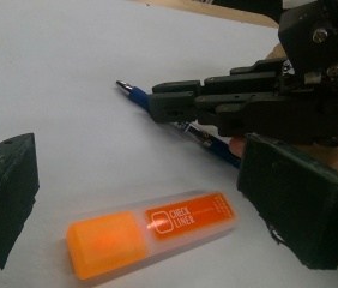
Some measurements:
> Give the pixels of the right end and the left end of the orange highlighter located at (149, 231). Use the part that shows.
(232, 206) and (69, 254)
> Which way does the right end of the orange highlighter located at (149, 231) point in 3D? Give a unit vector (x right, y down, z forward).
x=0.76, y=-0.08, z=0.65
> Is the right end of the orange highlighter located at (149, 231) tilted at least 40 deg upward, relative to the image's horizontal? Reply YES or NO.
NO
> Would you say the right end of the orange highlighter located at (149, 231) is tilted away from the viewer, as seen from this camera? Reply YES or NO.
YES
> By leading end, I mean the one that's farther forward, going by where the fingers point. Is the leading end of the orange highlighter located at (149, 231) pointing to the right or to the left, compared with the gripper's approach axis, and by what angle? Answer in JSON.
{"direction": "right", "degrees": 62}
